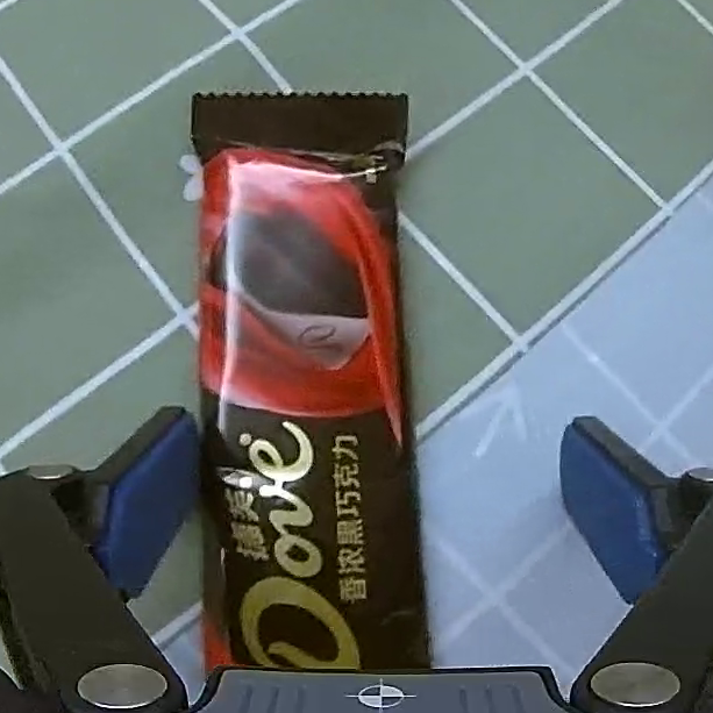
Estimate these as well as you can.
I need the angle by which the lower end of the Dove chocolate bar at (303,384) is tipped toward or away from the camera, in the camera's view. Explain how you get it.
Ends: lower (322,675); upper (290,92)
Axis, upper to lower (right, down, forward): [0.07, 0.96, -0.27]
Result: Toward by 15°
